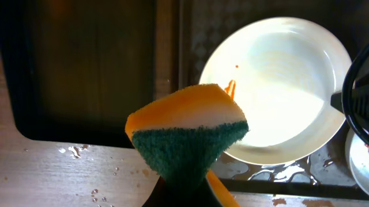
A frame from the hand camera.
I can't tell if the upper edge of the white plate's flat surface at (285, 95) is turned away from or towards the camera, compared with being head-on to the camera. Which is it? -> towards
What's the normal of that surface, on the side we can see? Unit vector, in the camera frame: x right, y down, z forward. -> [-0.07, 0.26, -0.96]
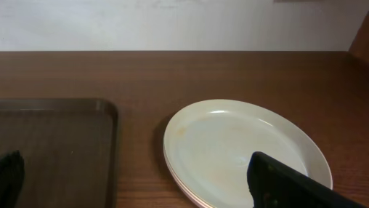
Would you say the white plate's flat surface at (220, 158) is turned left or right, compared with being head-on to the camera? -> right
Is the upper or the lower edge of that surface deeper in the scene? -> upper
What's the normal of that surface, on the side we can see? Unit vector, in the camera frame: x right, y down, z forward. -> [0.12, -0.79, -0.60]
